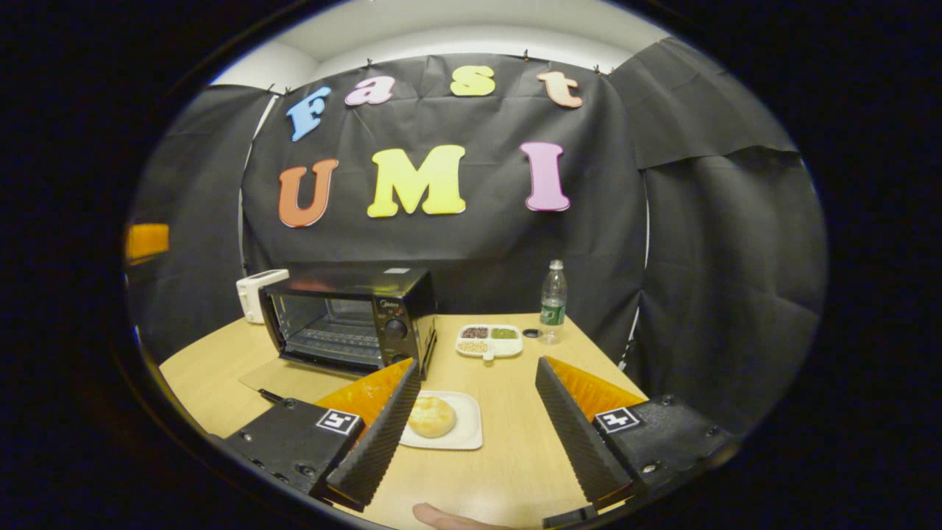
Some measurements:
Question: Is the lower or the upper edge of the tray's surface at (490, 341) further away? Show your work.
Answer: Normal (right, down, forward): [-0.02, -0.98, -0.20]
Result: upper

